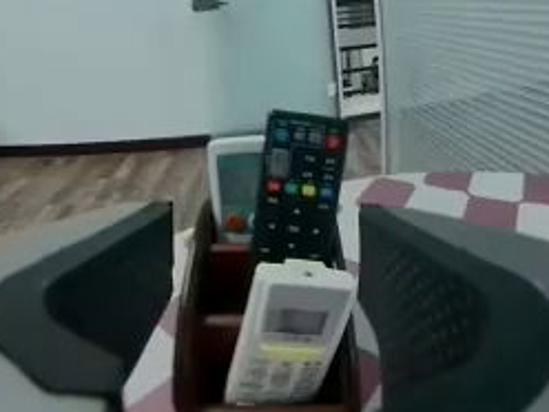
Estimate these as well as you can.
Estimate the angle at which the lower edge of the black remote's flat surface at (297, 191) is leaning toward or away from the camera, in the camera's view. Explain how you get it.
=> Normal (right, down, forward): (-0.03, 0.41, -0.91)
Result: Away from the camera by 22 deg.
